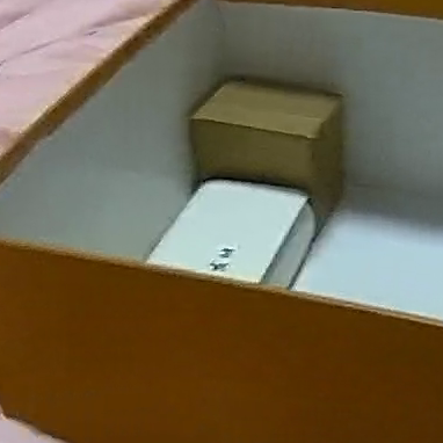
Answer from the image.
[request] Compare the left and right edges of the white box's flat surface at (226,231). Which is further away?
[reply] left
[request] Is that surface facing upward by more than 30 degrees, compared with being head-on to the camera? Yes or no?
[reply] yes
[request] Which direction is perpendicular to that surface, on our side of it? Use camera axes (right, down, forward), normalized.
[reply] (-0.15, -0.78, -0.60)
